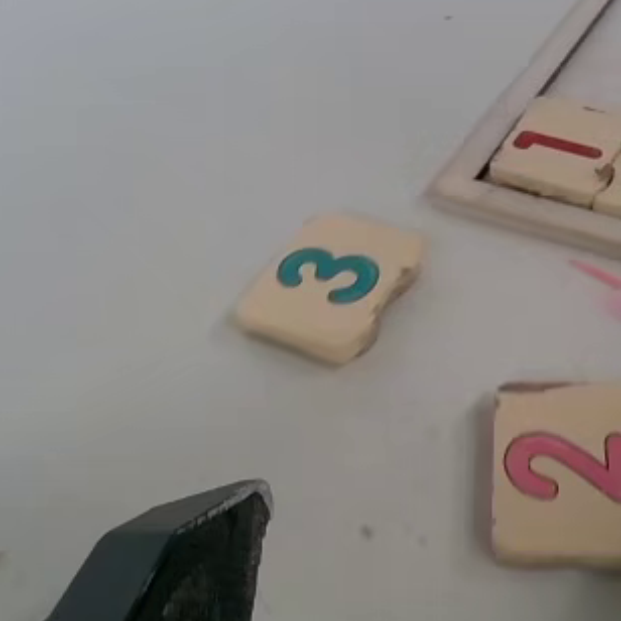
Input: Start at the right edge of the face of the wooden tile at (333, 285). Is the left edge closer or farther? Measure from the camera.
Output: Farther
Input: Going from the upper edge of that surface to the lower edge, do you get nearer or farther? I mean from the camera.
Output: Nearer
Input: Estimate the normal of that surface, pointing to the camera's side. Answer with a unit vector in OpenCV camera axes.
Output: (-0.14, -0.73, -0.66)
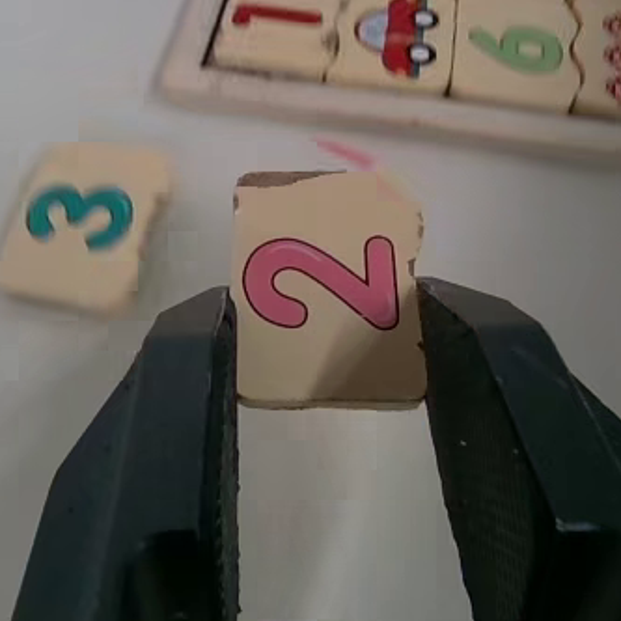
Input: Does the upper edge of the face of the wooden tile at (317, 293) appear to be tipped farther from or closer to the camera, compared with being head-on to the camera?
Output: Farther from the camera
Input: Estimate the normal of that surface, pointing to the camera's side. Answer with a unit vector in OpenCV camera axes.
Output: (0.06, -0.29, -0.96)
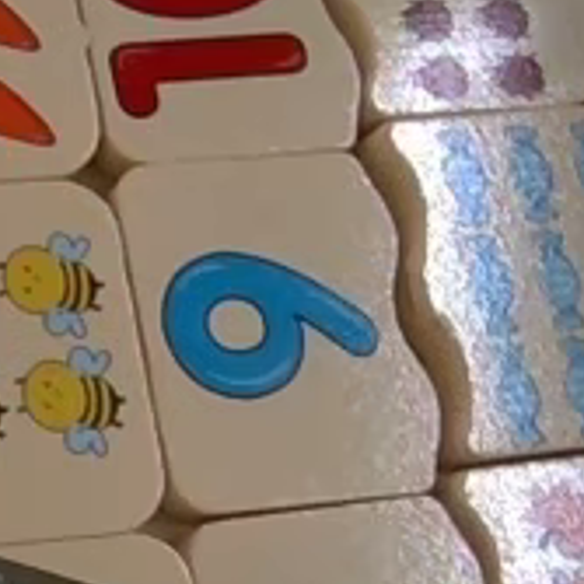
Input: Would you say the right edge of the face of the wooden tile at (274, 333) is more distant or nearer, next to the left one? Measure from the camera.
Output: More distant
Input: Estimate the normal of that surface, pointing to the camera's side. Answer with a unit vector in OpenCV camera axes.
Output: (0.44, -0.35, -0.82)
